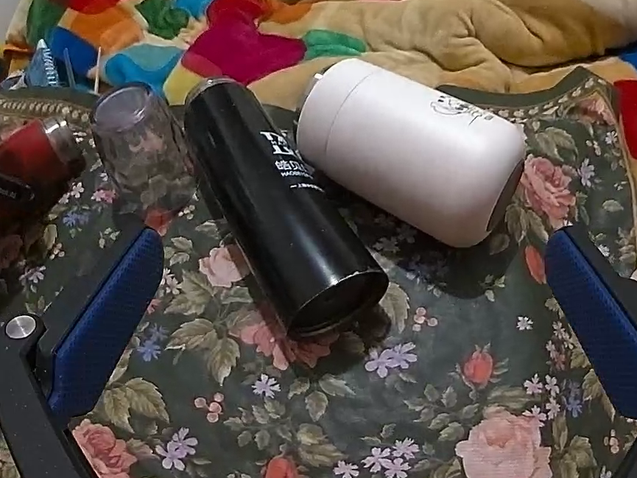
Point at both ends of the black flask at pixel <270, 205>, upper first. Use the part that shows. <199, 83> and <348, 321>
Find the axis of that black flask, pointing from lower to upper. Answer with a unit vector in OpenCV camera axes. (-0.48, -0.70, 0.53)
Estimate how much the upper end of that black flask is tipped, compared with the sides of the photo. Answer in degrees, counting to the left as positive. 32
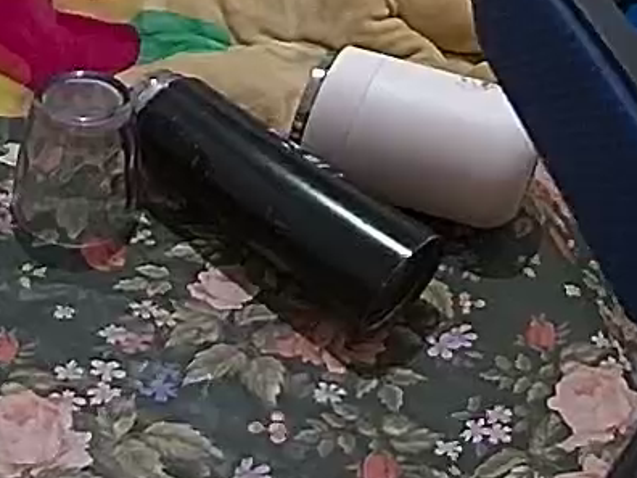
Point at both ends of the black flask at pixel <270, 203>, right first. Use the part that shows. <414, 305> and <130, 93>
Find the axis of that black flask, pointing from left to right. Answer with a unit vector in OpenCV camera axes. (0.72, 0.56, -0.41)
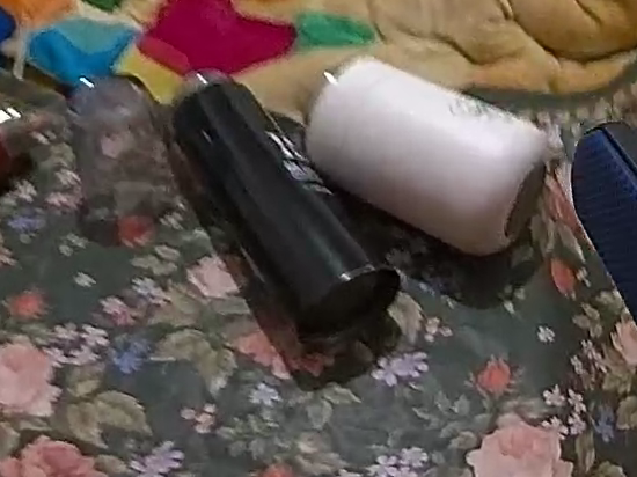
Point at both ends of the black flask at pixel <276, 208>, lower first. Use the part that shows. <362, 328> and <193, 85>
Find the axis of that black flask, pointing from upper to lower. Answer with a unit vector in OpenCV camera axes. (0.48, 0.66, -0.58)
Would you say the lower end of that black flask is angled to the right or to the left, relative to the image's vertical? To the right
